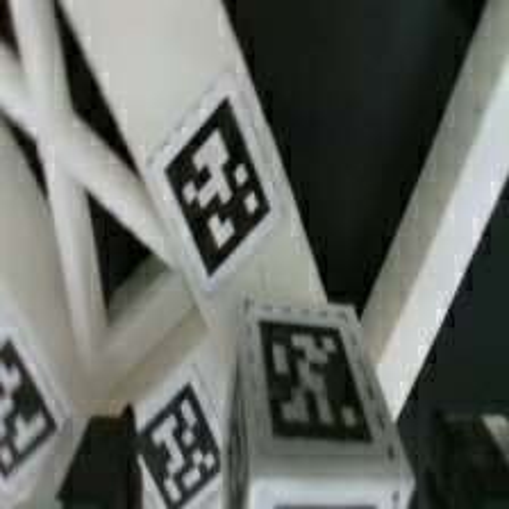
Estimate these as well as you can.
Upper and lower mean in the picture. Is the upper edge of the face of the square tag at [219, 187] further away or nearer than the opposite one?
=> Nearer
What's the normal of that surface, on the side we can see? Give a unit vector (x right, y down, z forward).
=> [0.04, 0.32, -0.95]
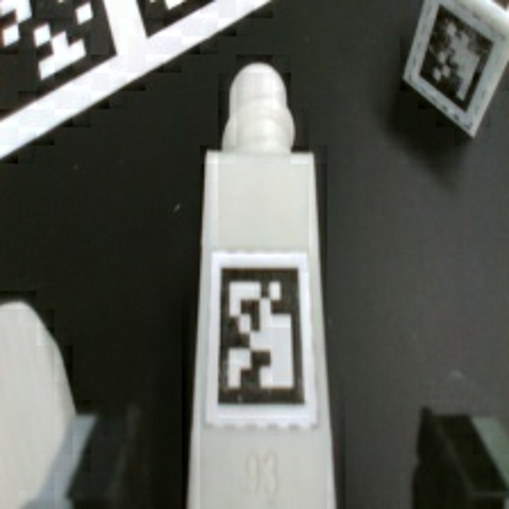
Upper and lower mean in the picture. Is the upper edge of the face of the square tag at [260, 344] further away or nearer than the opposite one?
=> Further away
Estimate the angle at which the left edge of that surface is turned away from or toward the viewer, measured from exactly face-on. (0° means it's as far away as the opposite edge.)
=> 2 degrees toward
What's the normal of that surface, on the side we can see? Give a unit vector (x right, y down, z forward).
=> [0.01, -0.53, -0.85]
